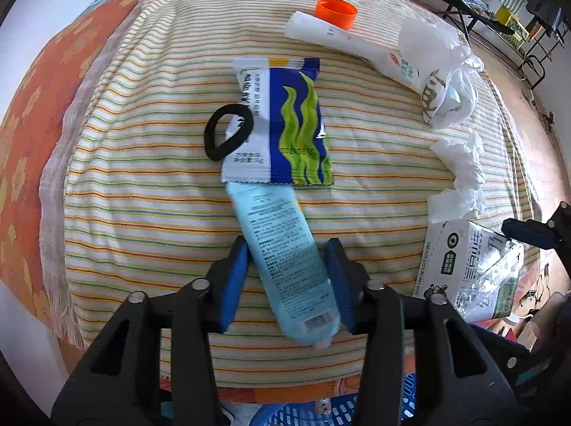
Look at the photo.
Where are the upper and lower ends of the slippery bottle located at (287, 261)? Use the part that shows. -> (253, 173) and (324, 347)
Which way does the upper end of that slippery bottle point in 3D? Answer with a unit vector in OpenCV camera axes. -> (-0.36, -0.91, 0.20)
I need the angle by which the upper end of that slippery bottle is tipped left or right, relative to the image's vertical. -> Left by 22 deg.
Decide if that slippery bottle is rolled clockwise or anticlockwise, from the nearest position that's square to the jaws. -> Anticlockwise.
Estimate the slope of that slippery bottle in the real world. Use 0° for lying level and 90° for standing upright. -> 4 deg.
